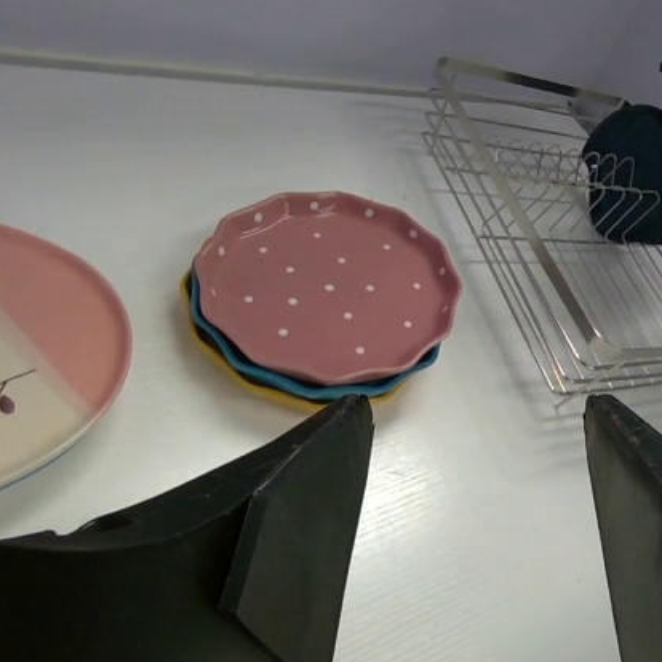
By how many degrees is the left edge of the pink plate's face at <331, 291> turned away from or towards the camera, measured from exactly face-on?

8 deg towards

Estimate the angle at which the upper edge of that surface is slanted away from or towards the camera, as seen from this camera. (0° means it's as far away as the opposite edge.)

43 deg away

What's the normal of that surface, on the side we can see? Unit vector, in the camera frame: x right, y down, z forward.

[0.10, -0.63, -0.77]

